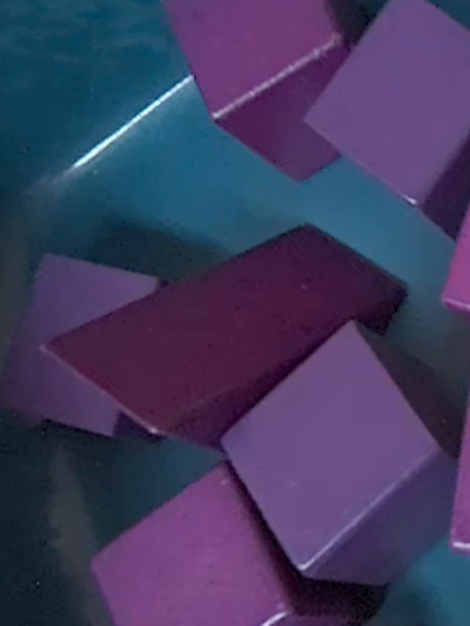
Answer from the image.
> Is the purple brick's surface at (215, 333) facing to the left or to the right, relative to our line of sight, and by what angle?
5 deg to the left
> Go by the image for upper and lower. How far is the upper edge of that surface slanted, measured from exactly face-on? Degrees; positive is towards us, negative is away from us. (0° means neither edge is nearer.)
-44
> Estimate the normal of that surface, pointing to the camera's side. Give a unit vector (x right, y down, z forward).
(-0.05, -0.71, -0.70)
